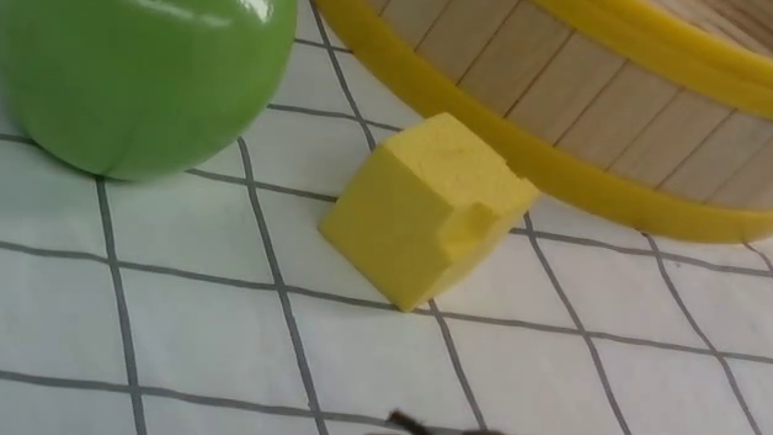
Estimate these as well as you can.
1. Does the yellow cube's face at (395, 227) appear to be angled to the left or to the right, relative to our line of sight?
to the left
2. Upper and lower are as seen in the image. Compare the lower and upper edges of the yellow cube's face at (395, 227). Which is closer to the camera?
the upper edge
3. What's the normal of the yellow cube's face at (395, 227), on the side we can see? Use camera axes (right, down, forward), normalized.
(-0.51, 0.27, -0.82)
